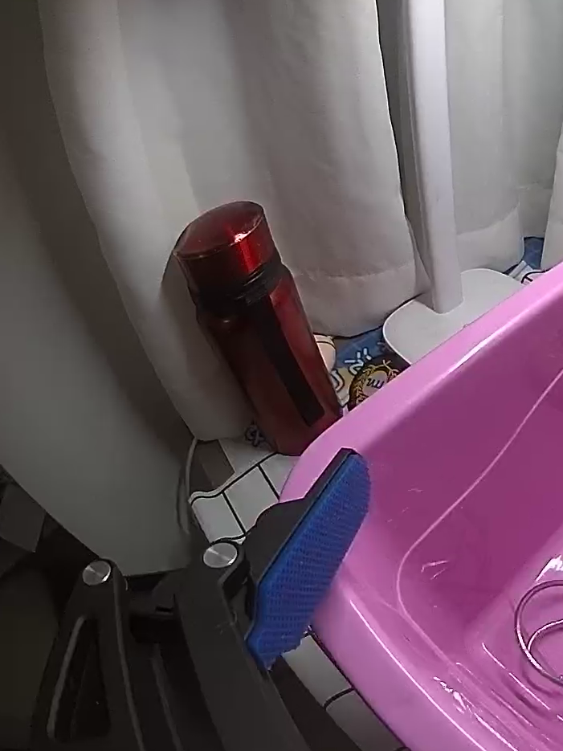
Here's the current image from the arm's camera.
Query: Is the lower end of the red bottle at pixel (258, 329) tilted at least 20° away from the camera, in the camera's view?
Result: yes
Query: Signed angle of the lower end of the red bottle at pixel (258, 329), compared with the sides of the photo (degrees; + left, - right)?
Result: -24
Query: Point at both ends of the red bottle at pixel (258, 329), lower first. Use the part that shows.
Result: (316, 444) and (212, 209)
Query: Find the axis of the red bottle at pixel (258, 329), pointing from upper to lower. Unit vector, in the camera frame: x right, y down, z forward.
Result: x=0.38, y=0.74, z=0.56
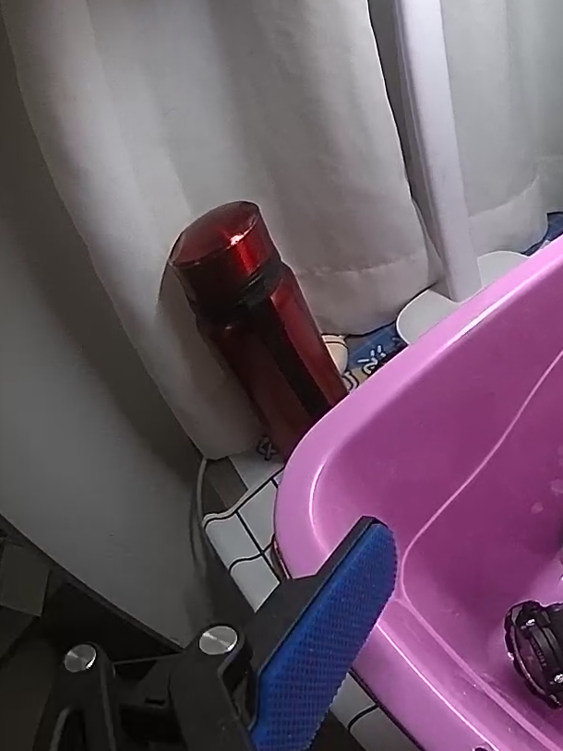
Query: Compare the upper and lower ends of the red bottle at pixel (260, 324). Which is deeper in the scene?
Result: the lower end
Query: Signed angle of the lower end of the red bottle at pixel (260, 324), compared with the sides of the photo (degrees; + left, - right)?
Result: -28
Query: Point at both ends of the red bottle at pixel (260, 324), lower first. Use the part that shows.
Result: (323, 431) and (206, 212)
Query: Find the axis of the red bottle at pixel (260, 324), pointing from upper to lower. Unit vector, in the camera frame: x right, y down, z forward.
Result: x=0.46, y=0.72, z=0.51
